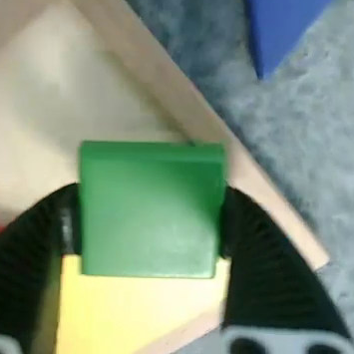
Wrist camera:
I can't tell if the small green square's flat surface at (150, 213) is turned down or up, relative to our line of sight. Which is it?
Down.
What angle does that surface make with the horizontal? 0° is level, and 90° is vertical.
5°.
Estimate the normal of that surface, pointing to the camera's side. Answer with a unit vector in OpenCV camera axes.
(0.04, 0.38, -0.92)
